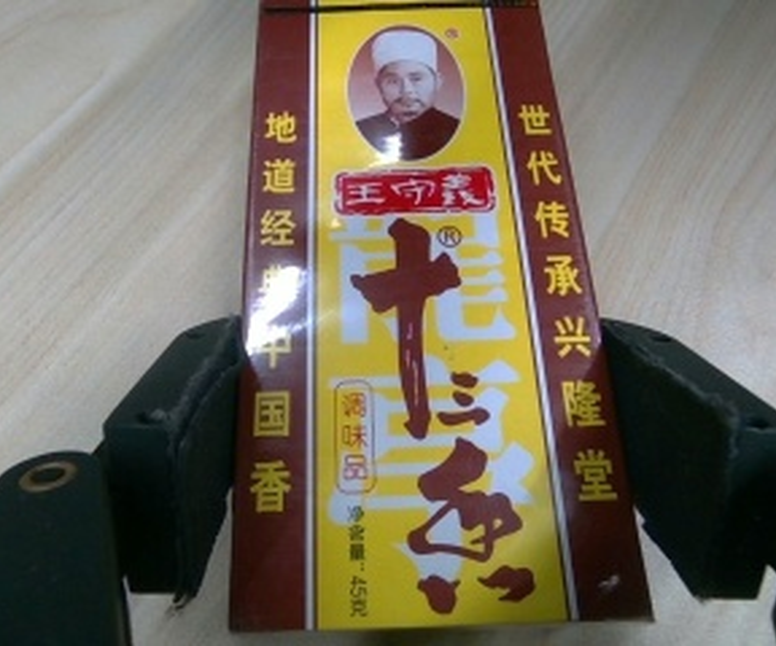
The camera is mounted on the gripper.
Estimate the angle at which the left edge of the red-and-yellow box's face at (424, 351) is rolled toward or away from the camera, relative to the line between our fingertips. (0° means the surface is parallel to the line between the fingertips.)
away by 1°
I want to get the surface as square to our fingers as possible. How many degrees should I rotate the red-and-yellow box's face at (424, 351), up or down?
turn it down by 37°
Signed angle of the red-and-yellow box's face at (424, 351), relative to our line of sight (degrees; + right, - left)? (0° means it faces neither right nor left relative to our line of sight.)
4
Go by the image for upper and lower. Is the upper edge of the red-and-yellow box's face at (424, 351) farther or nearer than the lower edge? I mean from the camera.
farther
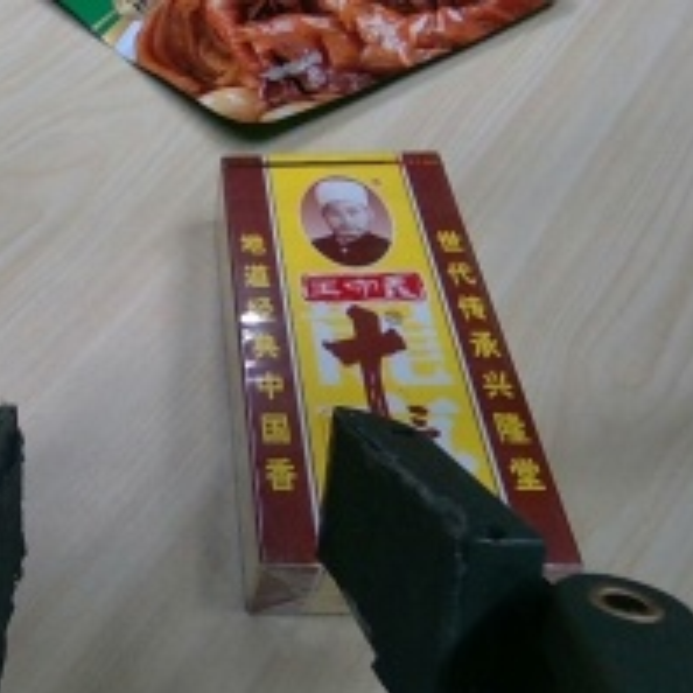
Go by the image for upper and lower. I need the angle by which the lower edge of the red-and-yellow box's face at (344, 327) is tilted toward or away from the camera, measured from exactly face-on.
toward by 42°
